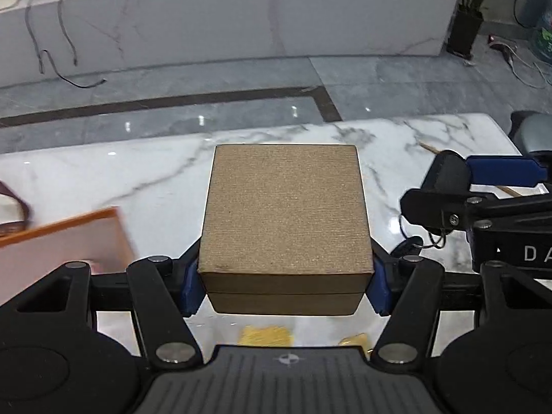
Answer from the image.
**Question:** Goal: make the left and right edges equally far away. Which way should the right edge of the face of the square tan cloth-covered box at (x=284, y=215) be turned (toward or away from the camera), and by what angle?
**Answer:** 0°

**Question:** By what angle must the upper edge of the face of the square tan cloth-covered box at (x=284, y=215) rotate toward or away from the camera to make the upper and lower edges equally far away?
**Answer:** Turn it 32° toward the camera

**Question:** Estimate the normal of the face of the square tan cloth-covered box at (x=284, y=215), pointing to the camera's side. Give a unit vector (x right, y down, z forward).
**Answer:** x=-0.02, y=-0.55, z=-0.83

